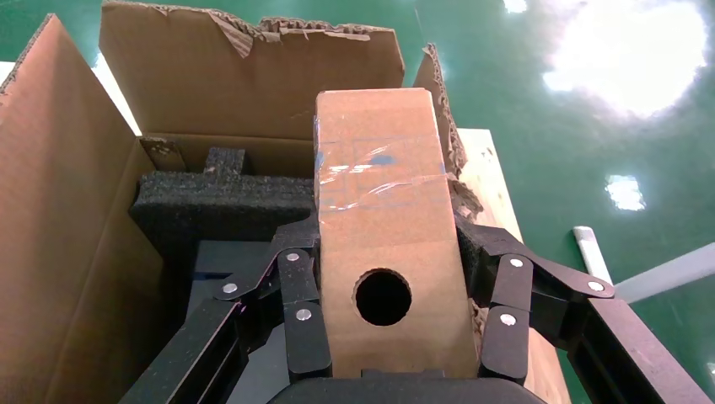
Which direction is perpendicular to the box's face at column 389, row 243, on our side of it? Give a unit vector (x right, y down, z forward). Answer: [0.05, -0.35, -0.94]
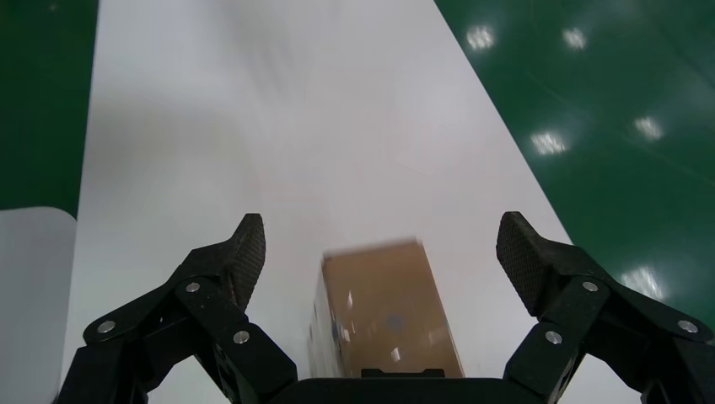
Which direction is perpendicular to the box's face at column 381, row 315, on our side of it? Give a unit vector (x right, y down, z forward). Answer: [0.08, -0.48, -0.87]
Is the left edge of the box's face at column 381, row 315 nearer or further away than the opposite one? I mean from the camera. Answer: nearer
